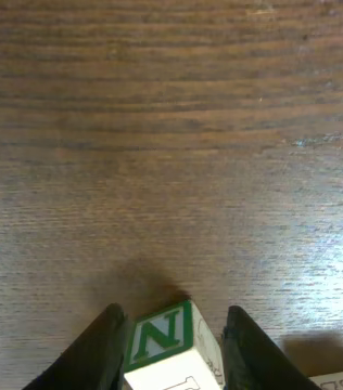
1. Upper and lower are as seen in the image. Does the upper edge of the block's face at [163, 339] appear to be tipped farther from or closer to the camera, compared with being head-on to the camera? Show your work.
Normal (right, down, forward): x=-0.41, y=-0.89, z=-0.21
Result: Farther from the camera.
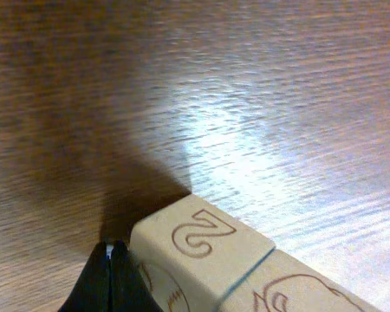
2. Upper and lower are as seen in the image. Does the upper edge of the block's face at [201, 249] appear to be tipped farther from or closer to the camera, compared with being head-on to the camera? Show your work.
Normal (right, down, forward): x=0.17, y=-0.86, z=-0.49
Result: Farther from the camera.
